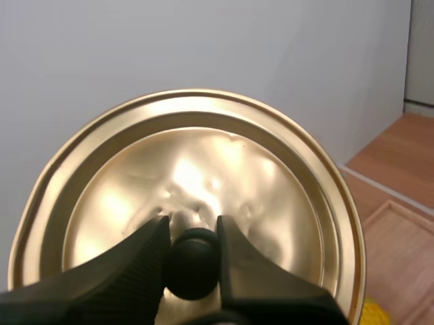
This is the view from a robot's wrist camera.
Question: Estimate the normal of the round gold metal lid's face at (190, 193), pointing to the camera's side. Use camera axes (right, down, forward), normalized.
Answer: (-0.02, -0.10, -0.99)

